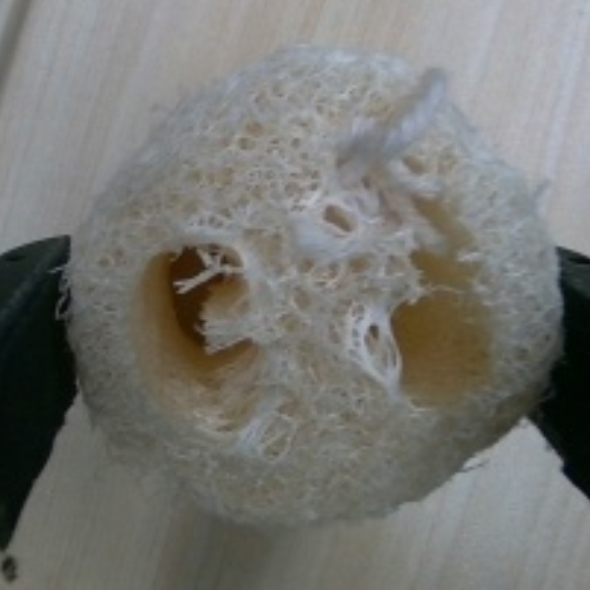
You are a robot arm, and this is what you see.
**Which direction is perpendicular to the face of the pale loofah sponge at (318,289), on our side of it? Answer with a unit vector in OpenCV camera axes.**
(0.08, 0.24, -0.97)

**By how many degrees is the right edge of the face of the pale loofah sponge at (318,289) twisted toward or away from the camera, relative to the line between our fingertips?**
Toward the camera by 1 degree

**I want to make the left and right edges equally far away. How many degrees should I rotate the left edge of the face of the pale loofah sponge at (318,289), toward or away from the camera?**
Turn it away from the camera by 7 degrees

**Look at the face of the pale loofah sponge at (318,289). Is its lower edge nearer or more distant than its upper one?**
More distant

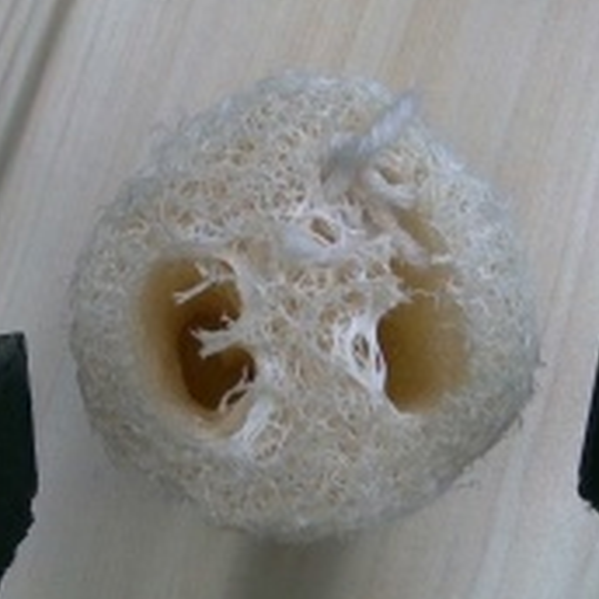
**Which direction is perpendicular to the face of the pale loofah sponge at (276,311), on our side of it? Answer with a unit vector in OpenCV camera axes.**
(-0.05, 0.09, -0.99)

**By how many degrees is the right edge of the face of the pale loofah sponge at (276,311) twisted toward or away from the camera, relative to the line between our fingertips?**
Toward the camera by 7 degrees

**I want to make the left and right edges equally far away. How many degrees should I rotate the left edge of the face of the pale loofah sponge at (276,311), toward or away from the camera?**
Turn it toward the camera by 5 degrees

